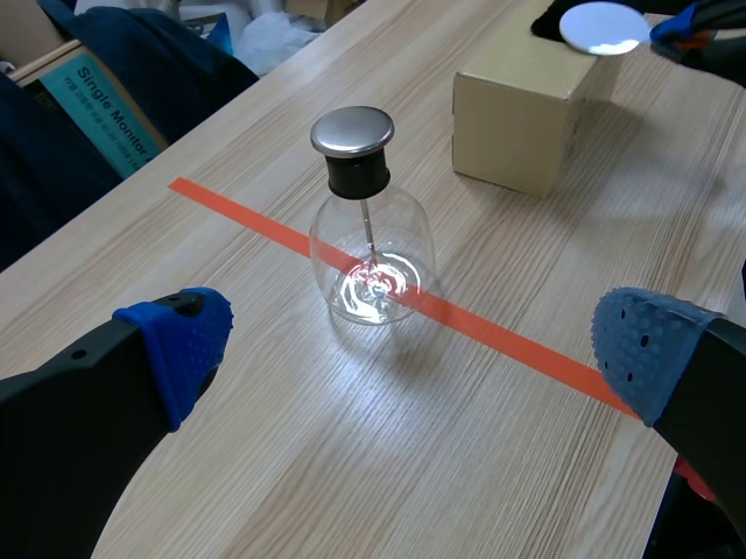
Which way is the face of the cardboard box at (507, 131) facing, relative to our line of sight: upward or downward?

Downward.

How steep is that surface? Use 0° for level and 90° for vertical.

90°.

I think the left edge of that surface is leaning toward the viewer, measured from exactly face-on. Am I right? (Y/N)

N

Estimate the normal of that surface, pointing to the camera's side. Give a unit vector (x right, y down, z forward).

(-0.54, 0.71, -0.45)

